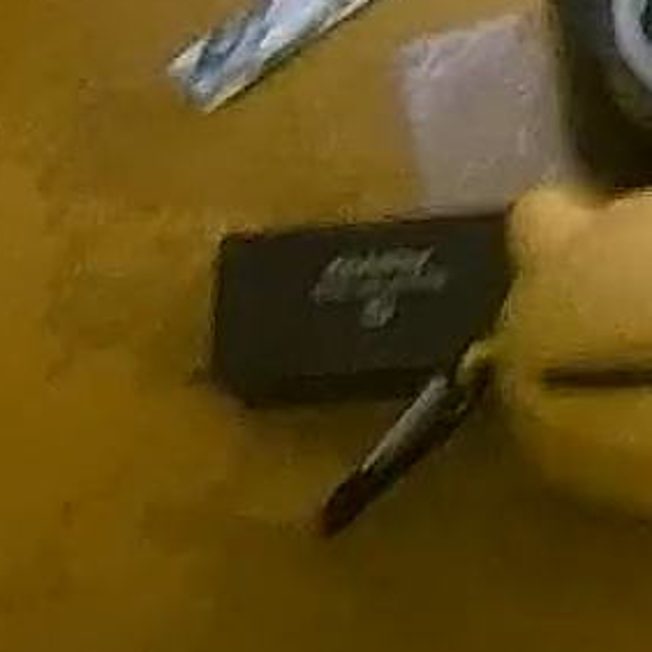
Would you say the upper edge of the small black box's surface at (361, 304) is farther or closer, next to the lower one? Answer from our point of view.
Farther.
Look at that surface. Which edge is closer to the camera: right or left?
Right.
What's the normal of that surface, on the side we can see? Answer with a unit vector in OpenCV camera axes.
(-0.30, -0.42, -0.86)
